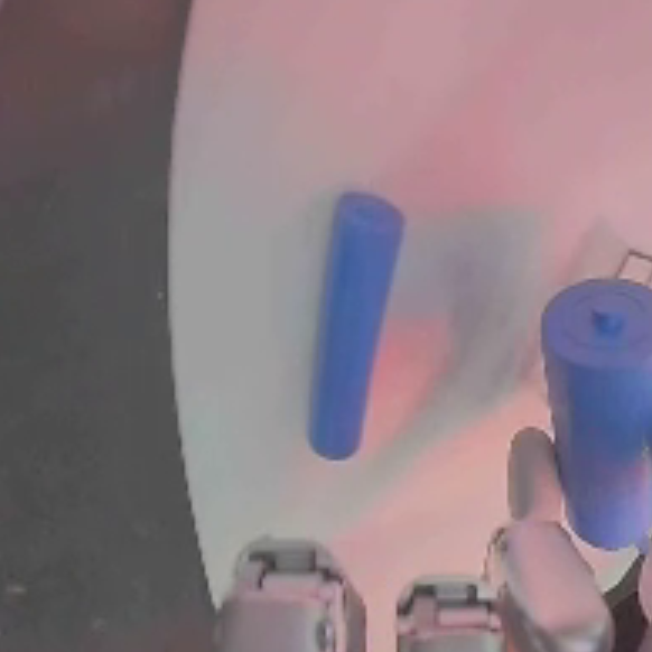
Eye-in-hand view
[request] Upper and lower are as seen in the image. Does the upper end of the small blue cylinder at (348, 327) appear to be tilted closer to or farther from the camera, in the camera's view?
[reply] Closer.
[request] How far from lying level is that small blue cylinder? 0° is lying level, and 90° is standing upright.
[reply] 1°.
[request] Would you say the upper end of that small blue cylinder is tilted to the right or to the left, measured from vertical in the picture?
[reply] Right.
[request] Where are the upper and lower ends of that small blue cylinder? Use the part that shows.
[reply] (375, 196) and (331, 459)
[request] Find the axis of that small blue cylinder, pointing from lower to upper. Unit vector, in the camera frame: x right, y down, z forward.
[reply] (0.13, -0.84, -0.53)
